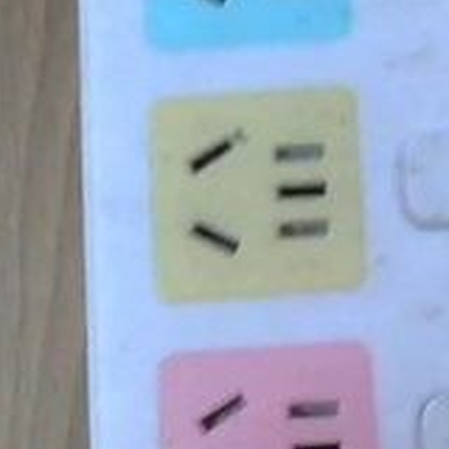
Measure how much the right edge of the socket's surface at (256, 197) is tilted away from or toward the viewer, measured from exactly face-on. toward by 8 degrees
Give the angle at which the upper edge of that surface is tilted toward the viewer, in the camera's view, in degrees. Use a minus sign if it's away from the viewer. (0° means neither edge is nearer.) -13
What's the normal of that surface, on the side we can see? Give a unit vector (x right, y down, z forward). [-0.16, -0.21, -0.97]
